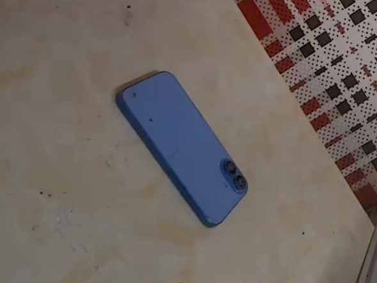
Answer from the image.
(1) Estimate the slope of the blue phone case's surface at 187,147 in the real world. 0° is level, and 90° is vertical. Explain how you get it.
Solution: Normal (right, down, forward): x=0.63, y=-0.41, z=-0.66
Up: x=0.64, y=-0.41, z=-0.64
Result: 1°.
